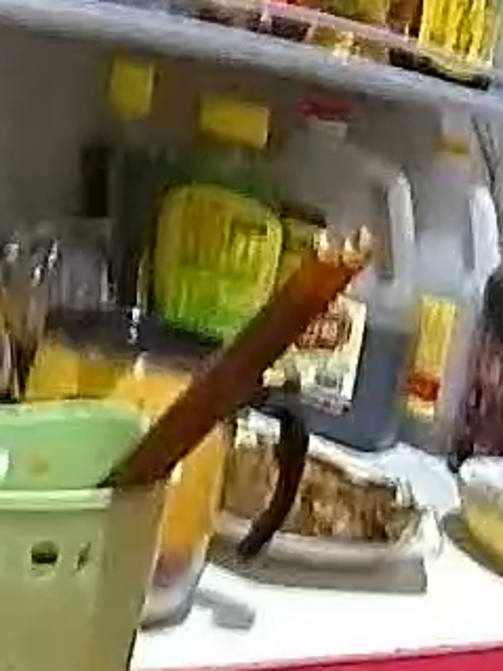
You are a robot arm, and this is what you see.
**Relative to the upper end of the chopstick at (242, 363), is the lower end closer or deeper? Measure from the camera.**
deeper

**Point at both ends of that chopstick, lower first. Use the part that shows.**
(116, 495) and (363, 231)

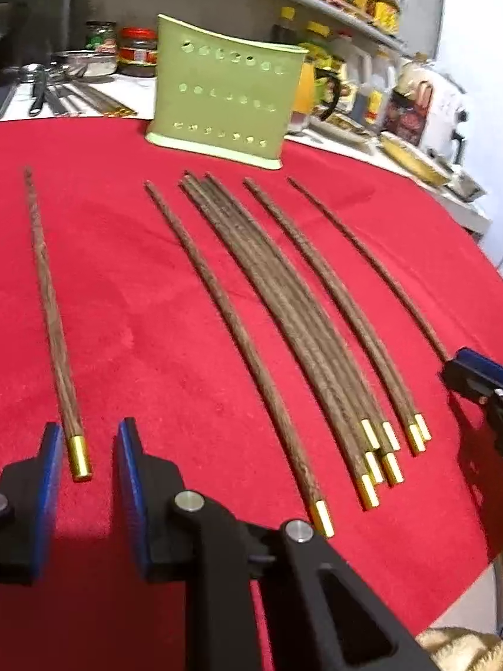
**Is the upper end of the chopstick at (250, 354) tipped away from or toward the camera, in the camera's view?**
away

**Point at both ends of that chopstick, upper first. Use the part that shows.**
(146, 182) and (326, 539)

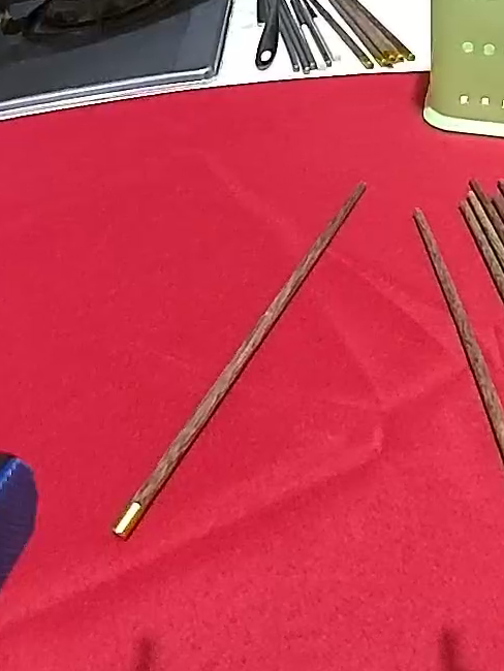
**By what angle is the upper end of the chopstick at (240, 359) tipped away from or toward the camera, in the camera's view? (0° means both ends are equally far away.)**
away by 32 degrees

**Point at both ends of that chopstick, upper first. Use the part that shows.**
(364, 182) and (117, 535)

